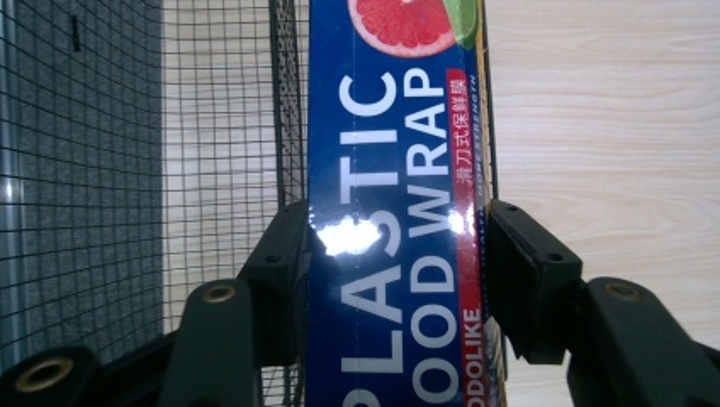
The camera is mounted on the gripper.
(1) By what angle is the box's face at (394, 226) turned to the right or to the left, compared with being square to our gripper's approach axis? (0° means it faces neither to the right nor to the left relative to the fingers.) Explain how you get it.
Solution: Normal (right, down, forward): x=-0.09, y=-0.16, z=-0.98
Fingers: x=0.00, y=-0.30, z=0.95
Result: 6 degrees to the left
